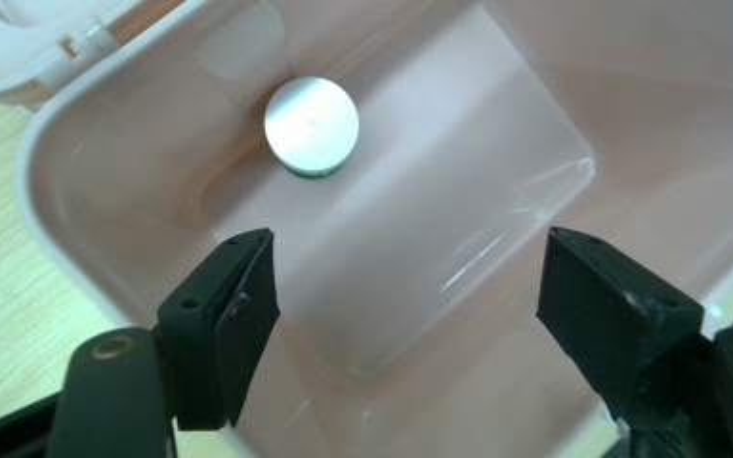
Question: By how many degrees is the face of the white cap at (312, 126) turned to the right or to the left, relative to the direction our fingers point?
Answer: 8 deg to the right

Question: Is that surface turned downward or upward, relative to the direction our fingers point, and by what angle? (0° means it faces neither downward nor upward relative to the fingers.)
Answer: 20 deg upward

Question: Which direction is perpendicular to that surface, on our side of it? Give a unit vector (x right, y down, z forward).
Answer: x=0.13, y=-0.02, z=-0.99

